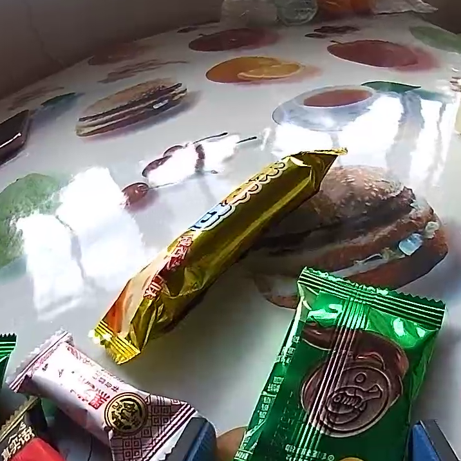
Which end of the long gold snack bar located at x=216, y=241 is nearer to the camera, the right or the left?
the left end
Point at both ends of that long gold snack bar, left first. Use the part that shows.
x=103, y=348 and x=338, y=143
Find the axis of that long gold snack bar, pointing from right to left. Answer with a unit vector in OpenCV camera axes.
(-0.68, 0.59, -0.43)
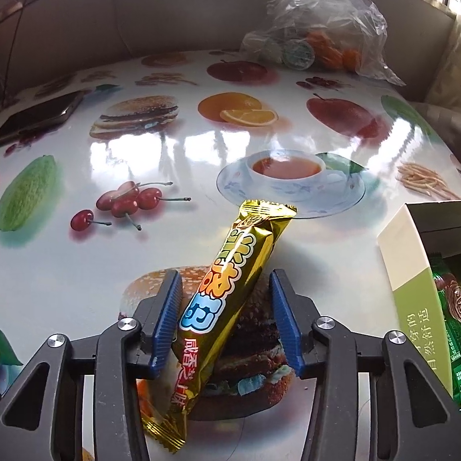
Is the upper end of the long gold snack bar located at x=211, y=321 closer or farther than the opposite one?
farther
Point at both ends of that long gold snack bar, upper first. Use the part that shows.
x=267, y=195 and x=149, y=440
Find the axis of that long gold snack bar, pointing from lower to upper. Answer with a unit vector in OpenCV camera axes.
(0.38, -0.78, 0.50)
